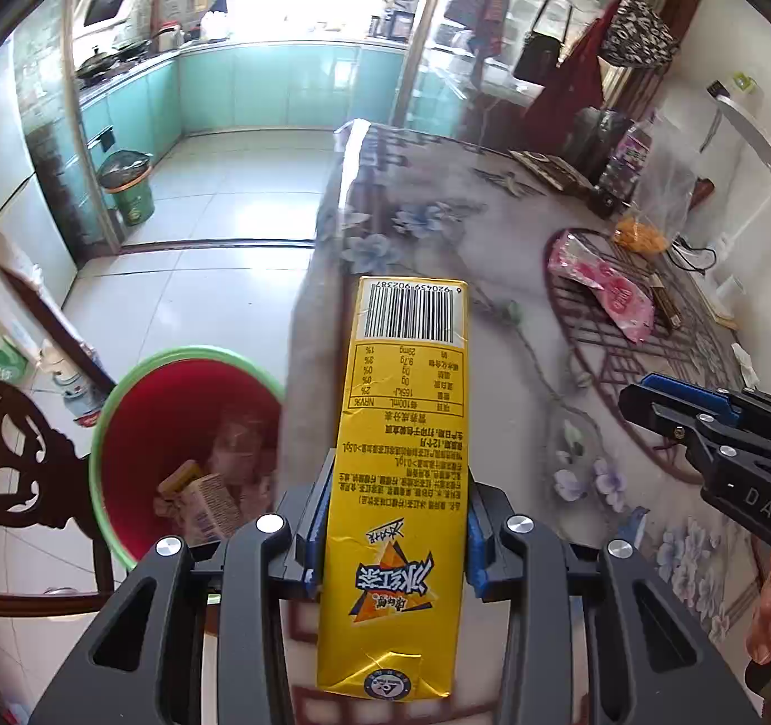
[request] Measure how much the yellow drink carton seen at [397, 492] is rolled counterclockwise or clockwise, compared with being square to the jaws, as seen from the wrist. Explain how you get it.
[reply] Ends: upper [406, 276]; lower [386, 702]
Axis, lower to upper (right, down, forward): (0.06, -0.90, 0.43)
Fingers: (0.02, -0.23, 0.97)
Result: Clockwise by 3 degrees
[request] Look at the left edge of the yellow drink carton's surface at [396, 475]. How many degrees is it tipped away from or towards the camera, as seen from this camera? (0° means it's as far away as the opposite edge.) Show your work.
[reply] Normal (right, down, forward): (0.01, -0.43, -0.90)
Result: Towards the camera by 2 degrees
